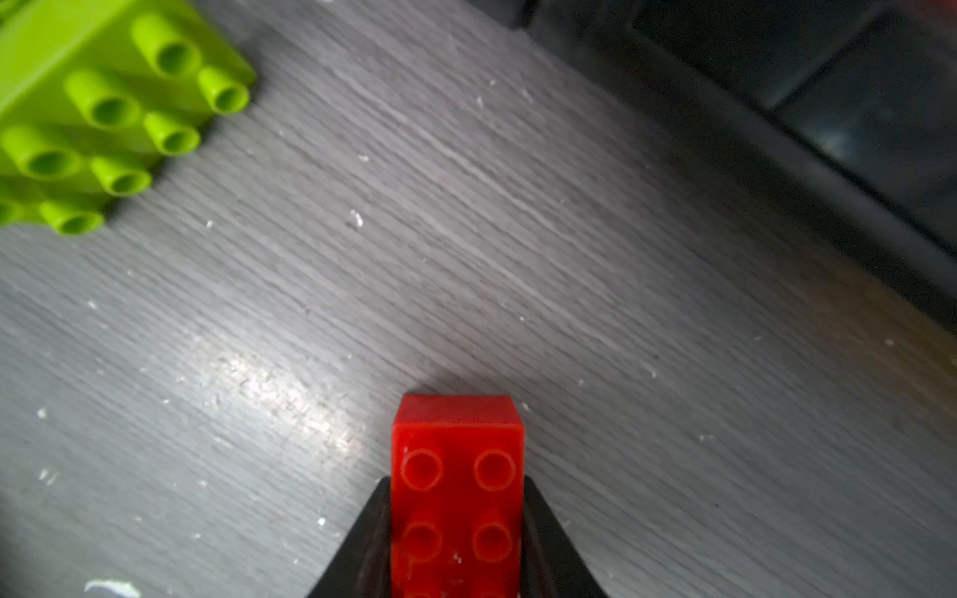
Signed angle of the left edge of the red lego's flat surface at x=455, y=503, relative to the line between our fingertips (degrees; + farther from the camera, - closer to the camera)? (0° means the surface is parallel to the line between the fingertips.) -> -3
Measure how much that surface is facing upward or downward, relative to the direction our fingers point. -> up by 25 degrees
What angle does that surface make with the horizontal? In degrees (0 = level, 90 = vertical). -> 5 degrees
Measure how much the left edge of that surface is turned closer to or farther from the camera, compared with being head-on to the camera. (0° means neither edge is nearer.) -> closer by 1 degree
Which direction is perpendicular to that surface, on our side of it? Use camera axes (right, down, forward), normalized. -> (0.08, 0.02, -1.00)
